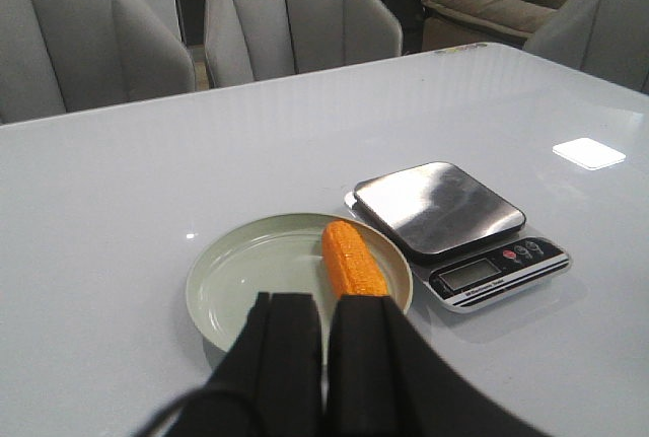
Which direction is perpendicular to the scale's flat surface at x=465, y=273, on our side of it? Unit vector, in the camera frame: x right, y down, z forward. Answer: x=0.05, y=-0.75, z=-0.66
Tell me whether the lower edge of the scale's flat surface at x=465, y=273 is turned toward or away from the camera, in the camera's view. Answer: toward
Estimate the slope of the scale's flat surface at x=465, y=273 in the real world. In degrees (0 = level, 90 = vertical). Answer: 6°
